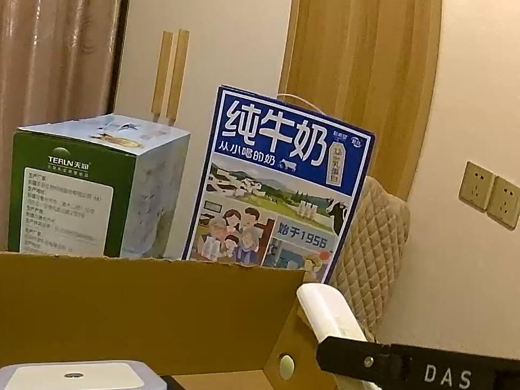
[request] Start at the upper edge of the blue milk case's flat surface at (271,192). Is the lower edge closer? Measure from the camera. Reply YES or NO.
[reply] NO
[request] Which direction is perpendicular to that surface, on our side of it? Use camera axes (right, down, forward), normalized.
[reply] (-0.03, 0.21, -0.98)
